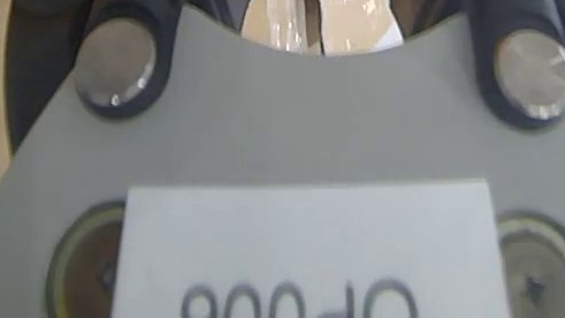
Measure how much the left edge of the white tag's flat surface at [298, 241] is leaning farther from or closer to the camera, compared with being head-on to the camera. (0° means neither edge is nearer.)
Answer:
Farther from the camera by 1 degree.
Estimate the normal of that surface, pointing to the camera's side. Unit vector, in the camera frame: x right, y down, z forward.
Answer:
(-0.05, -0.09, -0.99)
